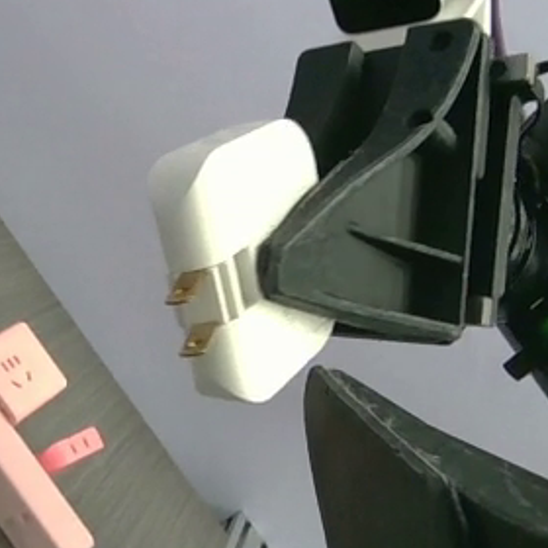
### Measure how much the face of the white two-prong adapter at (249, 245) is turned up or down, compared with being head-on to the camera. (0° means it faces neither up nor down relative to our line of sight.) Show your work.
Normal (right, down, forward): x=0.85, y=-0.02, z=-0.53
Result: 4° up

